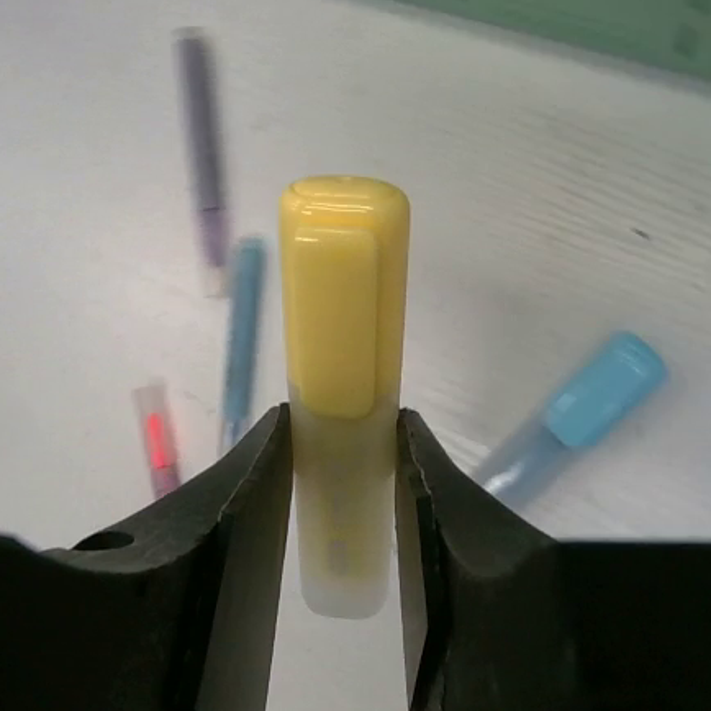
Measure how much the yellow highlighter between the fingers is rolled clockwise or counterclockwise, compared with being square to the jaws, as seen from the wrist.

2 degrees clockwise

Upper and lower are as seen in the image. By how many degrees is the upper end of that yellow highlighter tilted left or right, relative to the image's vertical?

1 degree right

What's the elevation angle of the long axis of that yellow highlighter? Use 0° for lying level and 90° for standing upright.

26 degrees

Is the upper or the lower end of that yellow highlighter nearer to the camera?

Upper

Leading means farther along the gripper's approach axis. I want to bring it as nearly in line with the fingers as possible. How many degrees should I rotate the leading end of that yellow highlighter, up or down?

Turn it 72 degrees down

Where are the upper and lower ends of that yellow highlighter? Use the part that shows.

(347, 176) and (339, 618)

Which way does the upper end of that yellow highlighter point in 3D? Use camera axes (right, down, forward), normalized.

[0.02, -0.83, -0.56]

